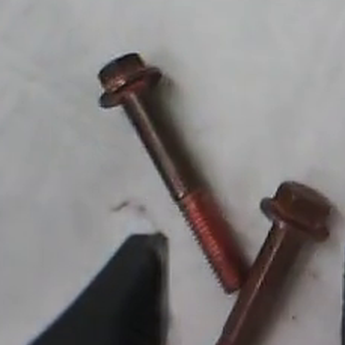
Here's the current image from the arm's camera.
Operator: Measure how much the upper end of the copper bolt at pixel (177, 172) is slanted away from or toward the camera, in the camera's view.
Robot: 6° away from the camera
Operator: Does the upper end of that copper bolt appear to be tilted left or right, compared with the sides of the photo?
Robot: Left
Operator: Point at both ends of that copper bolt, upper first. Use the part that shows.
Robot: (113, 61) and (242, 286)
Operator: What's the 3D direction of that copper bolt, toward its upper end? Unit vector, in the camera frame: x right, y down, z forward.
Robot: [-0.50, -0.86, 0.11]
